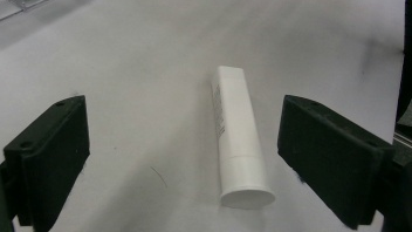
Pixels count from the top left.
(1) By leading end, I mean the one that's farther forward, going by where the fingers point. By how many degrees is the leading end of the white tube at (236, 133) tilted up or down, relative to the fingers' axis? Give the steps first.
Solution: Ends: upper (226, 66); lower (248, 208)
Axis, lower to upper (right, down, forward): x=-0.04, y=-0.78, z=0.62
Fingers: x=-0.15, y=-0.39, z=0.91
Result: 29° up
